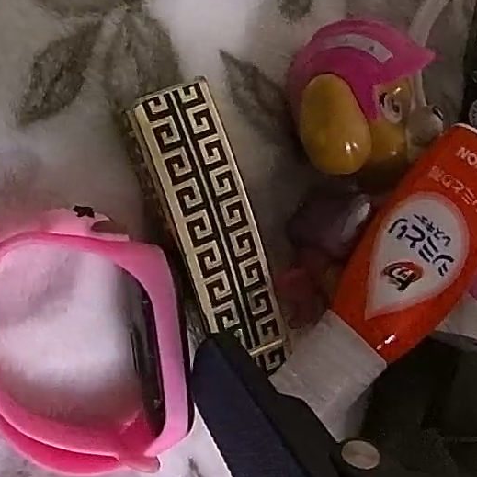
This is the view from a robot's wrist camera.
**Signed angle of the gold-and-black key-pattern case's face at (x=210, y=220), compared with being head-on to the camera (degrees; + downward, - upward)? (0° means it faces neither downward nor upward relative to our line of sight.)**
0

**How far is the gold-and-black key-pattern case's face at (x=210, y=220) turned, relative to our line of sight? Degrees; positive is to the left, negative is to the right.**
-22

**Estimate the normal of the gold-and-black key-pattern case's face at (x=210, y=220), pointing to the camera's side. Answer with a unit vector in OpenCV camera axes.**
x=0.42, y=0.03, z=-0.91

